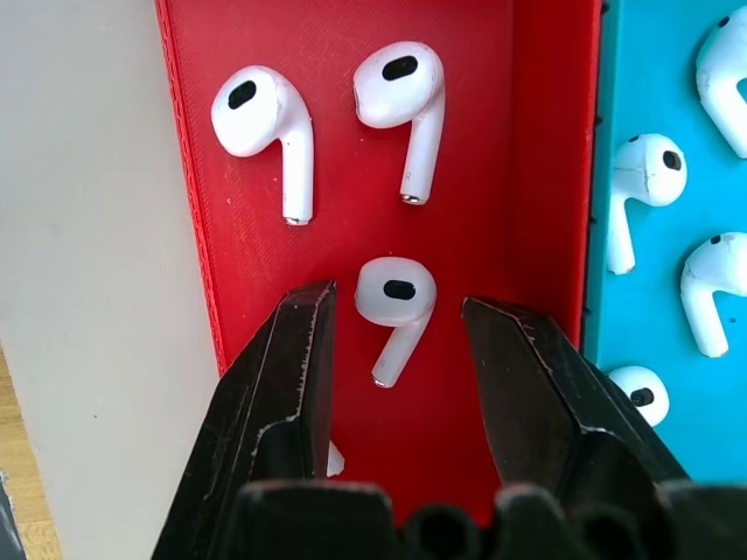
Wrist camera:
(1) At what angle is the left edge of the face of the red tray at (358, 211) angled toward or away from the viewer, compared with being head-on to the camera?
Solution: 2 degrees toward
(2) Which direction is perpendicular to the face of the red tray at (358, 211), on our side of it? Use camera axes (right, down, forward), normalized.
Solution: (0.07, 0.27, -0.96)
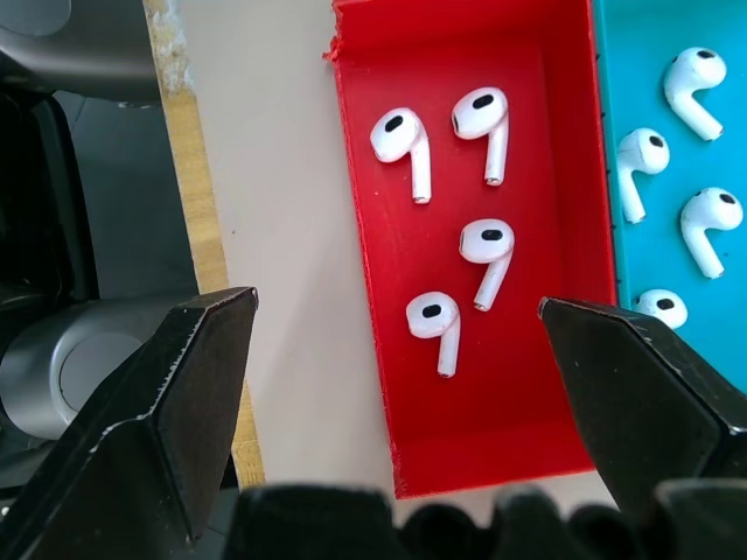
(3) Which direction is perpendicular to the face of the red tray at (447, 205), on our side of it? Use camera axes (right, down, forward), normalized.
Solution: (0.02, 0.10, -0.99)
